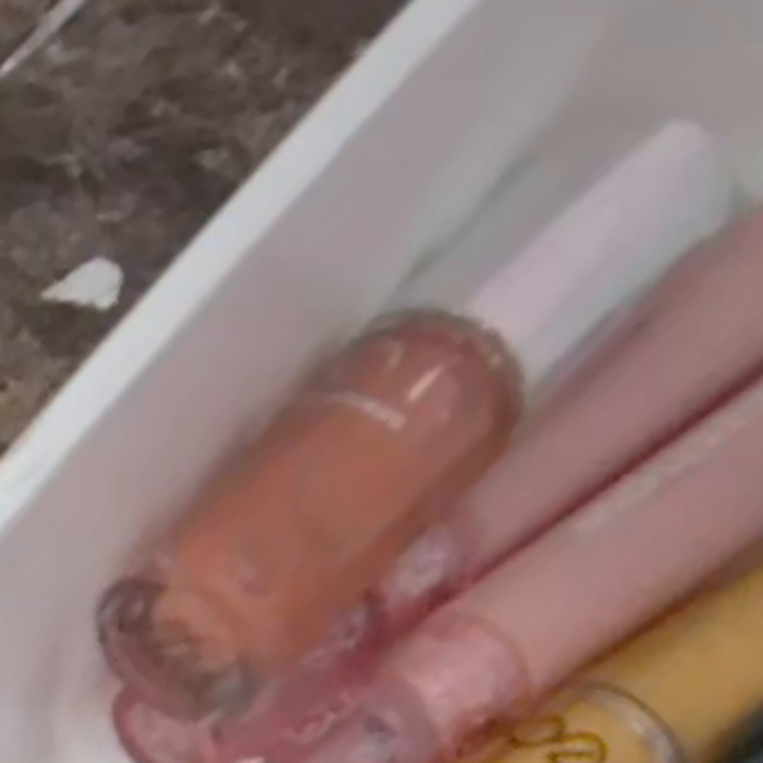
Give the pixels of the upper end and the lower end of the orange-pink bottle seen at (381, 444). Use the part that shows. (680, 114) and (147, 702)
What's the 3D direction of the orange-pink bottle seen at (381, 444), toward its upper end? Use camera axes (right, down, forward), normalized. x=0.50, y=-0.60, z=0.62
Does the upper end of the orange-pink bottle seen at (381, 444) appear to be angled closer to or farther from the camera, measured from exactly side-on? farther from the camera
